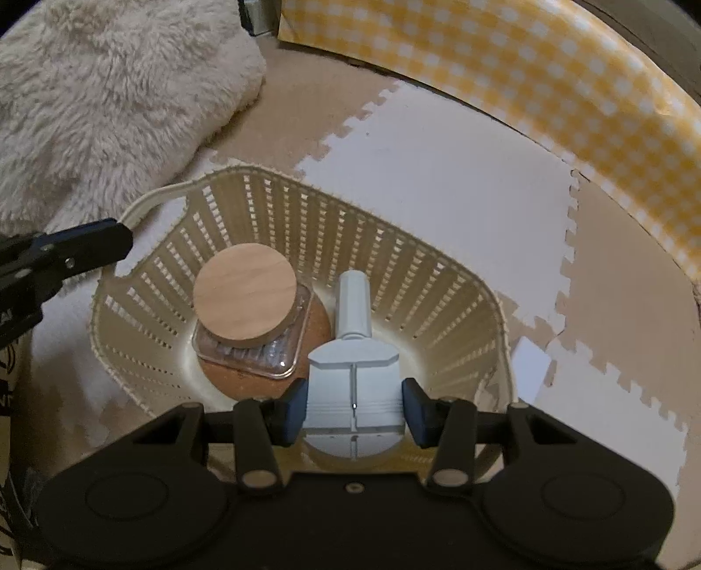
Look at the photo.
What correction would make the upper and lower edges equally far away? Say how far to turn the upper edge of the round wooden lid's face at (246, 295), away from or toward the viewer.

Turn it toward the viewer by 26°.

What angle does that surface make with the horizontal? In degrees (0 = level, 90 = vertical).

1°.

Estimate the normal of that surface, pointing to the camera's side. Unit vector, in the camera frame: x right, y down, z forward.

(0.09, -0.46, -0.88)

